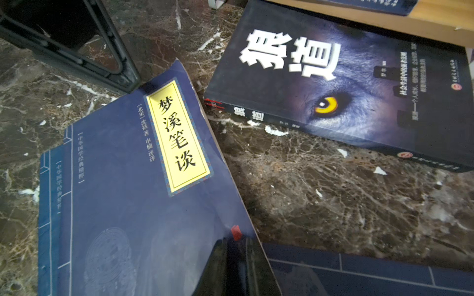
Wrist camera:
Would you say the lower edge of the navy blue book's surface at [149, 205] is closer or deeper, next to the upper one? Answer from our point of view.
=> closer
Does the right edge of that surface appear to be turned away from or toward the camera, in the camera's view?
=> toward the camera
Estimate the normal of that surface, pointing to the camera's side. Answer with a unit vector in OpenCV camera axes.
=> [-0.18, -0.39, -0.90]
